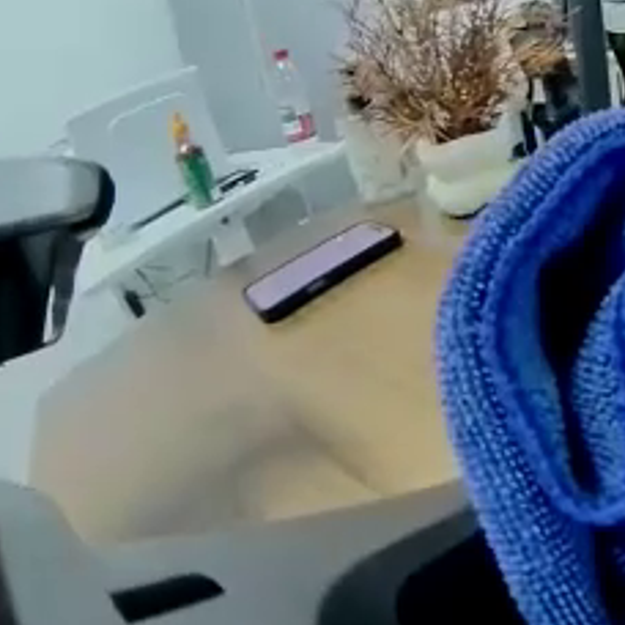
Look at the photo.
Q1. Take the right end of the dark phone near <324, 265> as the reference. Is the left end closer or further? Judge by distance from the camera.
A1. closer

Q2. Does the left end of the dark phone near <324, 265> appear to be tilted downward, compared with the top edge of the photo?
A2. yes

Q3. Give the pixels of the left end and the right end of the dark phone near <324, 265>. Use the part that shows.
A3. <252, 309> and <394, 226>

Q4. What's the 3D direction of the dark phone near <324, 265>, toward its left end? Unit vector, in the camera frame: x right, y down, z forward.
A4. x=-0.83, y=0.54, z=-0.15

